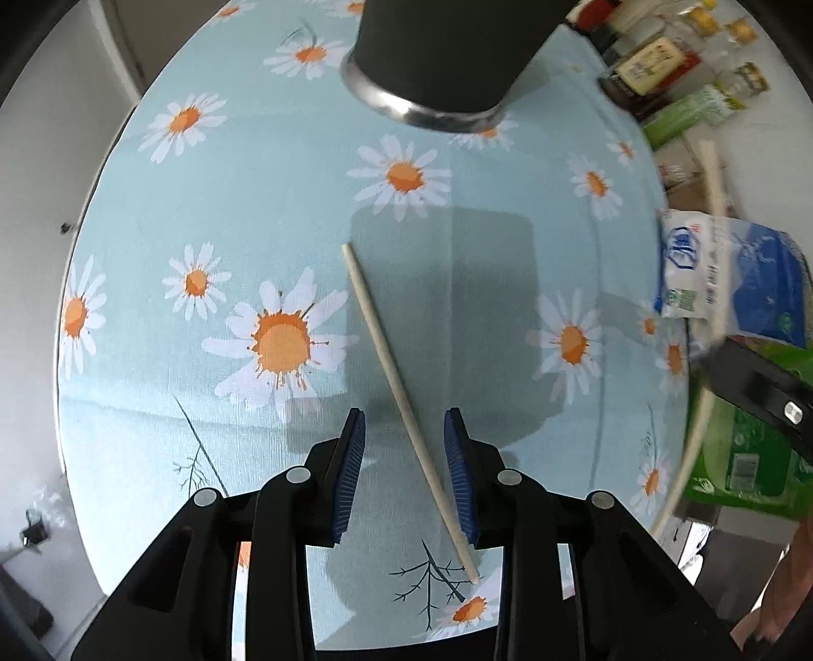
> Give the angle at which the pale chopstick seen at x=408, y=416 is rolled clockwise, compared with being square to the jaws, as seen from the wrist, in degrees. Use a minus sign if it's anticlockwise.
-22
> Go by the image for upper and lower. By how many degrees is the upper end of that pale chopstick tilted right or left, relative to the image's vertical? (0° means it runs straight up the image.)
Left by 21 deg.
